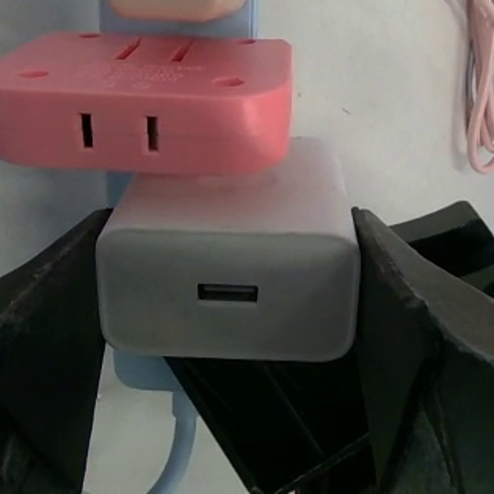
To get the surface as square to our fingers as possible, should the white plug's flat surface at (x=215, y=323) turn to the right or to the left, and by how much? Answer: Turn it 4 deg to the right
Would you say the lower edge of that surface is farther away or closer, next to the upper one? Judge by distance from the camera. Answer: Farther away
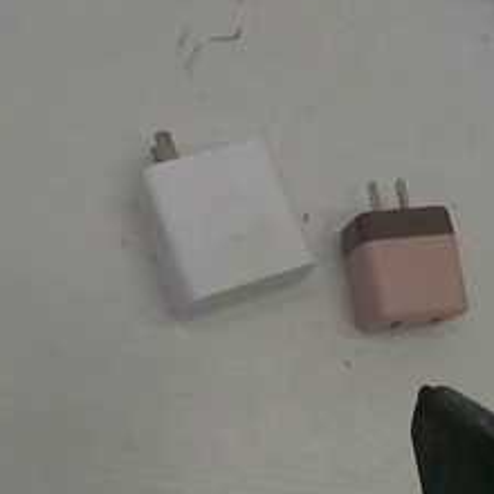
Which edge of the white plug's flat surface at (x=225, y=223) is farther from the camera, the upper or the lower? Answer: The upper edge
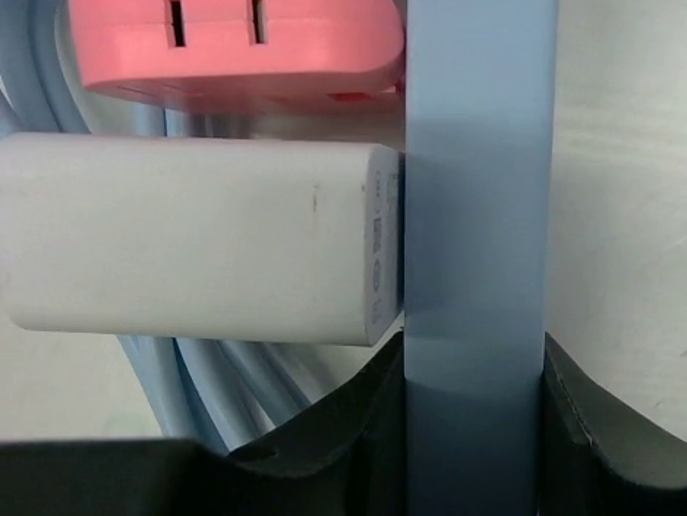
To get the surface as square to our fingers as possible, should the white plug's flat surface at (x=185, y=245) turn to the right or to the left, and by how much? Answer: Turn it 1 deg to the left
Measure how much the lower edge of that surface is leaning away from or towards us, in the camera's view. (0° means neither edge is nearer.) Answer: 3 deg away from us
